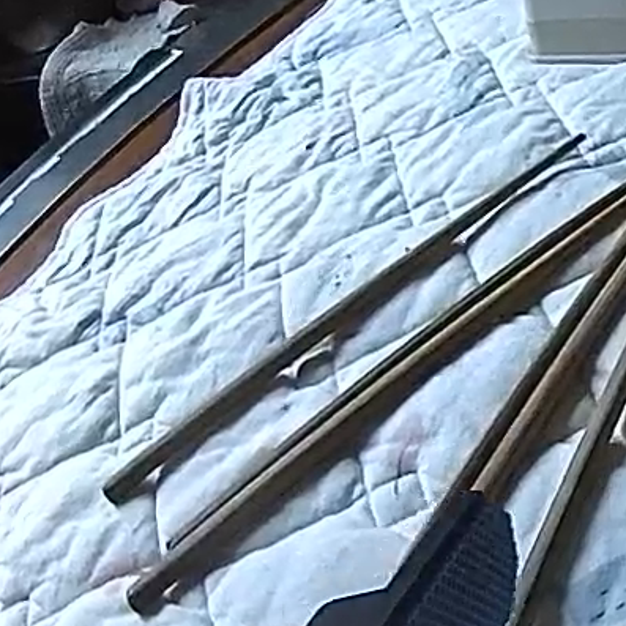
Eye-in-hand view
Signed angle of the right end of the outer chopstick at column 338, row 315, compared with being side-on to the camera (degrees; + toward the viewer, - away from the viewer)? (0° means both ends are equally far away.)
-13

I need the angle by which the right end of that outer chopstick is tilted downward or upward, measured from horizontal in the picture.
up by 37 degrees

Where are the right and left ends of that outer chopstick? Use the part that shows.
column 584, row 142 and column 107, row 498

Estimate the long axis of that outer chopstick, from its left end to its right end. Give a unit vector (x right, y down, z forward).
(0.81, -0.56, 0.19)

